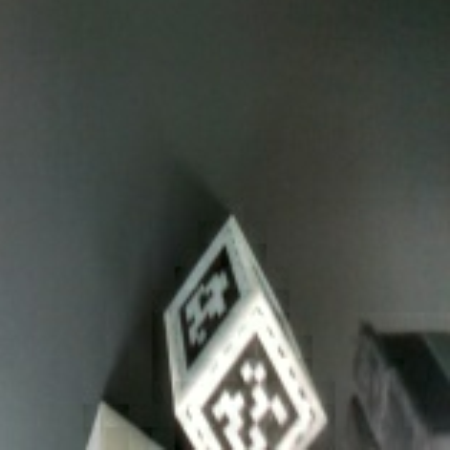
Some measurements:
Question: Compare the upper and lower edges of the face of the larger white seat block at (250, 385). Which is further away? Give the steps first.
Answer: Normal (right, down, forward): x=0.23, y=0.33, z=-0.92
Result: the lower edge

